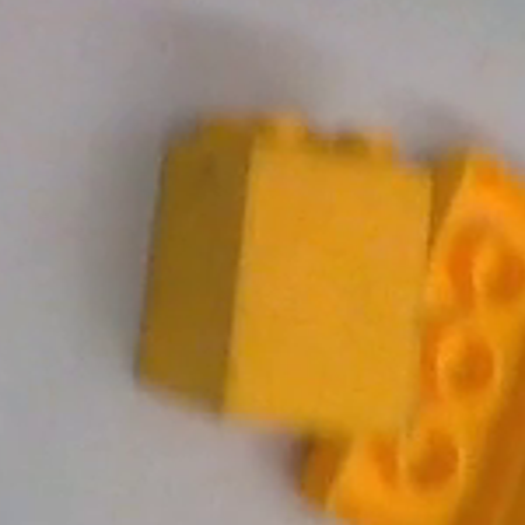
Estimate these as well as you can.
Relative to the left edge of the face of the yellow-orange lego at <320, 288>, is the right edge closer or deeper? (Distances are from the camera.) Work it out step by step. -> Normal (right, down, forward): [0.44, 0.08, -0.90]
Result: Deeper
